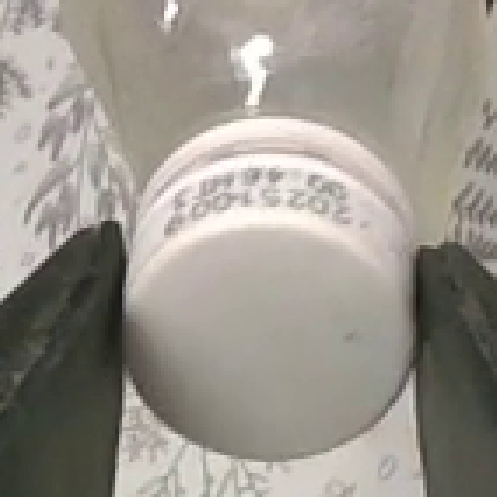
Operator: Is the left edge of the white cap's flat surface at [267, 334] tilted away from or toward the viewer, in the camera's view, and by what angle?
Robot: away by 3 deg
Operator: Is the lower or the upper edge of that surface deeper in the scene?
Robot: lower
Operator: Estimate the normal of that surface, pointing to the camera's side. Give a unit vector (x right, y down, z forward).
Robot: x=-0.06, y=0.47, z=-0.88
